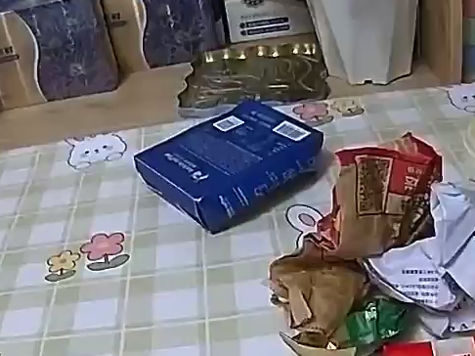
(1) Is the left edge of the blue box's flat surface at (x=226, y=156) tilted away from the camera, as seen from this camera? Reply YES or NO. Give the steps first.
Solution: Normal (right, down, forward): x=-0.11, y=-0.83, z=-0.55
Result: YES
